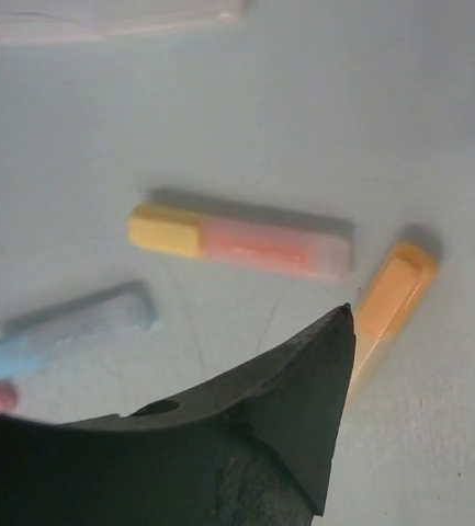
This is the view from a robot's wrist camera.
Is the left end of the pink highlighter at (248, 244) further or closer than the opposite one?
Further

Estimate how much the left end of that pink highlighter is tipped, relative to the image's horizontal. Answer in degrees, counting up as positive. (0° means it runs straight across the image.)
10

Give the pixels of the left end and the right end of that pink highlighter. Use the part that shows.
(128, 222) and (350, 262)

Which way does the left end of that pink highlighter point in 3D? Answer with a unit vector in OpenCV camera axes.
x=-0.83, y=-0.17, z=0.53

